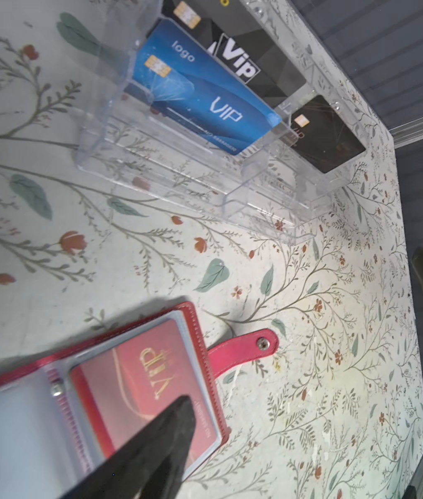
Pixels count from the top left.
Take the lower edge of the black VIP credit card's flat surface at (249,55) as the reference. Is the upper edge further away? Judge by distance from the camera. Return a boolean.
false
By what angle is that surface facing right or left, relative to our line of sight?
4° right
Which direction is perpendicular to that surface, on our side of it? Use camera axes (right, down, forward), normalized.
(0.05, 0.90, -0.43)
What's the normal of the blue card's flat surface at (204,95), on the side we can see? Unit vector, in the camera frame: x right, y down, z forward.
(0.03, 0.92, -0.39)
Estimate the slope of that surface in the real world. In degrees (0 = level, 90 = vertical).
79°
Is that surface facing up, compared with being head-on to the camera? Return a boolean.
false
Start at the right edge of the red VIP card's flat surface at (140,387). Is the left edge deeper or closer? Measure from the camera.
closer
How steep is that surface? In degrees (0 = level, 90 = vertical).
1°
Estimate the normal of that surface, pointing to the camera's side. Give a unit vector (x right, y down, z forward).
(0.56, -0.15, -0.81)
